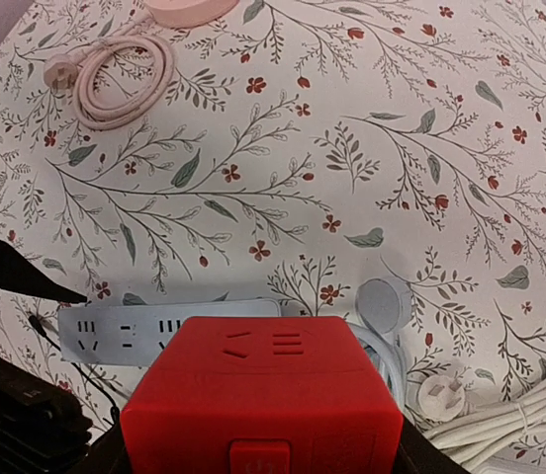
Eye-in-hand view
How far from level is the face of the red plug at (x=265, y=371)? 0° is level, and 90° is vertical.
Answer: 77 degrees.
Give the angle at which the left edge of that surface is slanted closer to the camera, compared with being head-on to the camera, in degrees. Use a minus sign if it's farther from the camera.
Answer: 0
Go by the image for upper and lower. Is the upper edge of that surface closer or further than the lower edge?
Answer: Further.
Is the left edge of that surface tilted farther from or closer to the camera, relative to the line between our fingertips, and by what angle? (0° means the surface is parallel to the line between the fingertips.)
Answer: 1 degree closer to the camera.
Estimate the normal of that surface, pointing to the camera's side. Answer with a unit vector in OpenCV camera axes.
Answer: x=0.00, y=-0.99, z=-0.11
